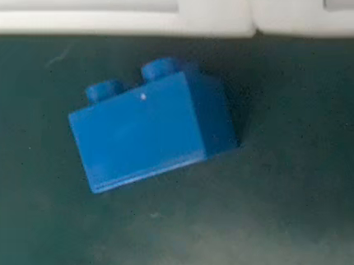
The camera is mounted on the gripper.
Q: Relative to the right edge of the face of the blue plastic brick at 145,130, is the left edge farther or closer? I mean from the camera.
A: Farther.
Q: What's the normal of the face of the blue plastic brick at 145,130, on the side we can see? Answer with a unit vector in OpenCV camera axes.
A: x=-0.32, y=0.00, z=-0.95
